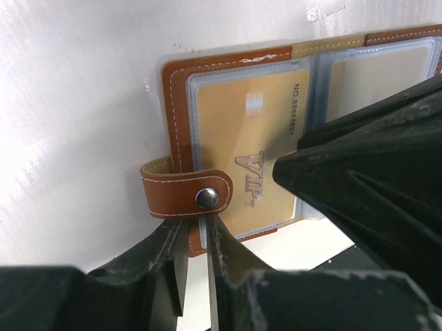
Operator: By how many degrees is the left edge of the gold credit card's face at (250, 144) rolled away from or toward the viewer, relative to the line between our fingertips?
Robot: 21° toward.
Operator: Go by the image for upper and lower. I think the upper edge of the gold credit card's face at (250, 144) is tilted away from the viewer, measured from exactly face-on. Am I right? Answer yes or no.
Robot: No.
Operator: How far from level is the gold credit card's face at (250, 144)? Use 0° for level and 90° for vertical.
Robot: 1°.
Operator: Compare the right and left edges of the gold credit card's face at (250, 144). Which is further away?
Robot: Right.
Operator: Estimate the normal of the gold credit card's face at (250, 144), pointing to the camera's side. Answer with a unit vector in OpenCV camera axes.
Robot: x=0.38, y=0.42, z=-0.82
